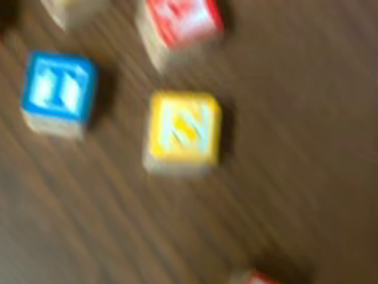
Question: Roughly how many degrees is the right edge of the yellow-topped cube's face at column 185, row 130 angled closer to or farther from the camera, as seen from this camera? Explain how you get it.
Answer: Normal (right, down, forward): x=0.17, y=-0.25, z=-0.95
Result: Farther by 9°

